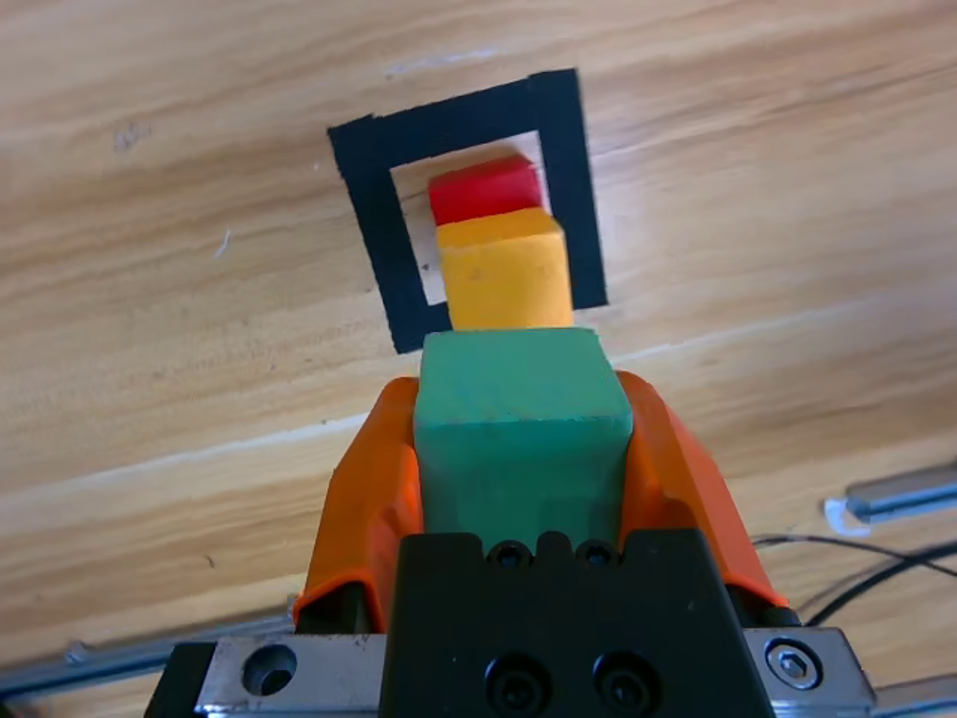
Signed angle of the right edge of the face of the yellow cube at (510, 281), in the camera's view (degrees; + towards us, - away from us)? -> -8
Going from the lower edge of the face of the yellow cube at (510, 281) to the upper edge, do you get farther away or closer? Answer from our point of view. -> closer
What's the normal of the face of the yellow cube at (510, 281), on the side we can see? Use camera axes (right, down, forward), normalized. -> (0.08, 0.44, -0.90)
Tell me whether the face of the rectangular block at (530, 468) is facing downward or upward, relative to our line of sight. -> downward
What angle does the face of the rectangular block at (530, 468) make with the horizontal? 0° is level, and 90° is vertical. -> 2 degrees
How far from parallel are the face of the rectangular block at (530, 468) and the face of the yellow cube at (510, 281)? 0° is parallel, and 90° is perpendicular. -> 4 degrees
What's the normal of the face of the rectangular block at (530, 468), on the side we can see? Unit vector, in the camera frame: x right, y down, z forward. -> (0.03, 0.41, -0.91)
